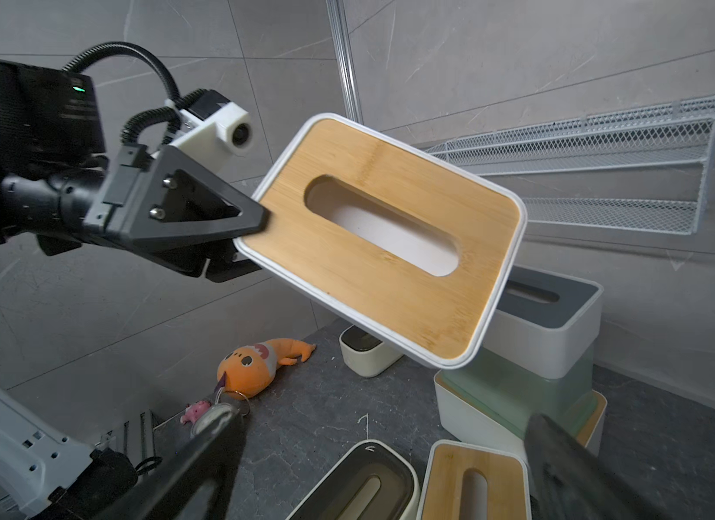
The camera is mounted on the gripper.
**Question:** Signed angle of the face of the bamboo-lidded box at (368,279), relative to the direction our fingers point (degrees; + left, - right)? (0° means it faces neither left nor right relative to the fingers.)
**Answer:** 3

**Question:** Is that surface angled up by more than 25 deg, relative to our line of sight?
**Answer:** No

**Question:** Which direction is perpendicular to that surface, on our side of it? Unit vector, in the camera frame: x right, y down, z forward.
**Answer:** [-0.13, -0.33, -0.94]

